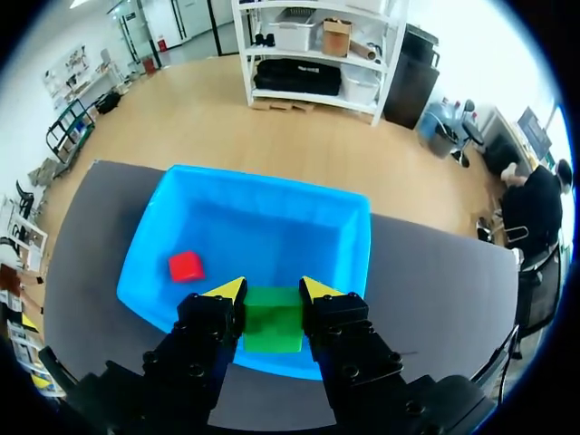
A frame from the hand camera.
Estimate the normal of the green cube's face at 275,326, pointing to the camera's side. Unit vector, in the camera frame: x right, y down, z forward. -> [0.14, 0.02, -0.99]
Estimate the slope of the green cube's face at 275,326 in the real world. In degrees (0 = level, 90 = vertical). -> 27°
